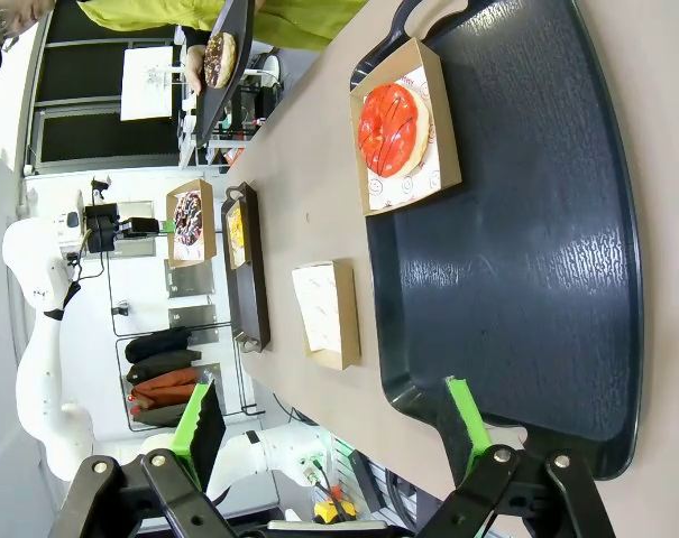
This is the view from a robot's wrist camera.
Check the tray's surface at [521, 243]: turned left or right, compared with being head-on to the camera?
left
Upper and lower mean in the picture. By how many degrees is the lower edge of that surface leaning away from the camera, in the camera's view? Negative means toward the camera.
3
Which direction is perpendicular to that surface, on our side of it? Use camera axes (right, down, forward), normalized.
(-0.87, 0.08, -0.48)
